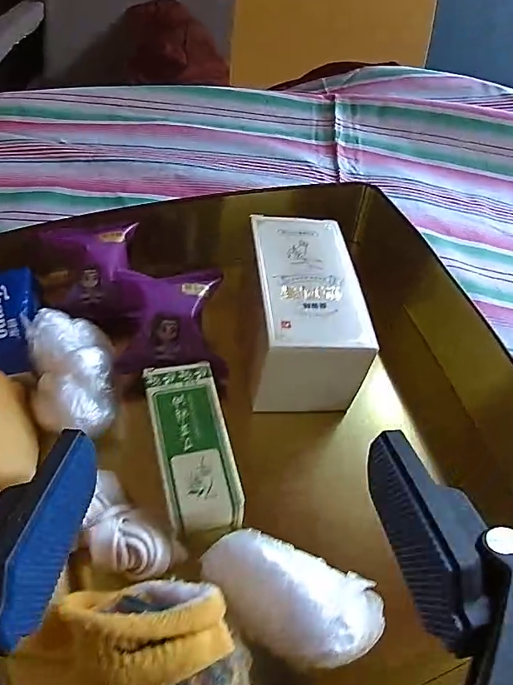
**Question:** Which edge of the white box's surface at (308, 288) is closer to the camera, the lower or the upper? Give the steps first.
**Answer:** Normal (right, down, forward): [0.12, -0.64, -0.76]
Result: Lower

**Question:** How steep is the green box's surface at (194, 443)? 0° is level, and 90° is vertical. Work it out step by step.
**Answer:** Normal (right, down, forward): [0.07, -0.58, -0.81]
Up: [0.08, -0.60, -0.79]
Result: 2°

